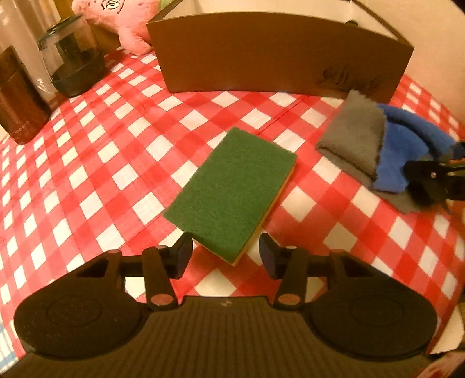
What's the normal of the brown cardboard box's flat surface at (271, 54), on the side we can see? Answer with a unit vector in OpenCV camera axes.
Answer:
[-0.09, 0.90, -0.43]
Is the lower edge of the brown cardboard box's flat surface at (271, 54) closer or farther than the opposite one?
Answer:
Farther
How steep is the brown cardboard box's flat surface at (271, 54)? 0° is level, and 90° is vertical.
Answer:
89°
